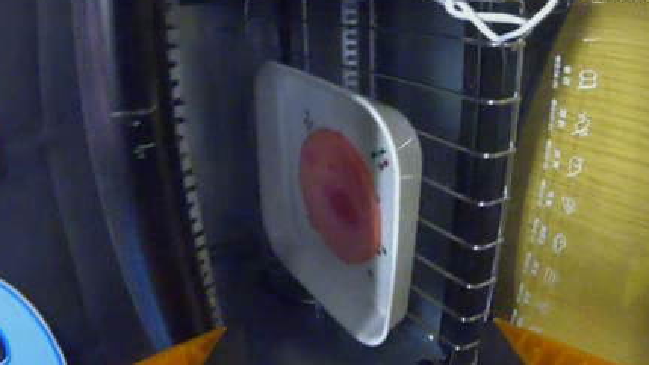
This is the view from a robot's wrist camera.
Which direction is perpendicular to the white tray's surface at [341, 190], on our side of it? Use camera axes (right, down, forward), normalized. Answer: (-0.86, 0.20, -0.46)
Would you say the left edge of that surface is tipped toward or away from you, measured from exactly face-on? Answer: Away.
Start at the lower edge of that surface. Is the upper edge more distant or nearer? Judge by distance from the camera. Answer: Nearer.
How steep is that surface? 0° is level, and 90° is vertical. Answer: 6°.
